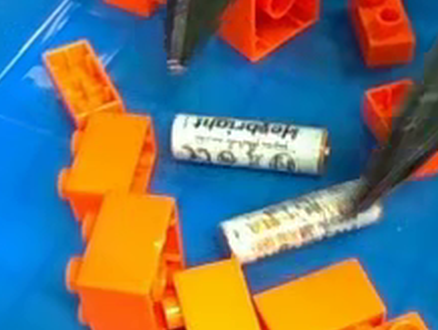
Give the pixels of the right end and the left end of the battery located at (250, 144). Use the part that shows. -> (328, 152) and (171, 136)
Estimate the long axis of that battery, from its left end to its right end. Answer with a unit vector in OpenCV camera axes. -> x=0.96, y=0.09, z=-0.28
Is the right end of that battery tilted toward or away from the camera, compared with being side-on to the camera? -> toward the camera
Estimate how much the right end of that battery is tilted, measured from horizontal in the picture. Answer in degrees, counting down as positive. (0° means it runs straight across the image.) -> 6
